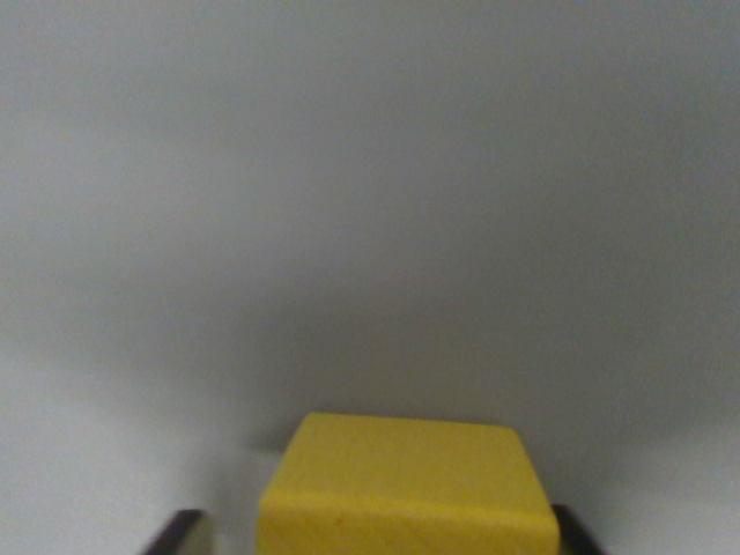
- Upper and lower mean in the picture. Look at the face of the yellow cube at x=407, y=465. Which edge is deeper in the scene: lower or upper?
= upper
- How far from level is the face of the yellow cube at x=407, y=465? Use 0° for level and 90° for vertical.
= 90 degrees
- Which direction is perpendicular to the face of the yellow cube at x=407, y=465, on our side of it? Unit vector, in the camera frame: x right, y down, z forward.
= x=0.08, y=-0.99, z=-0.12
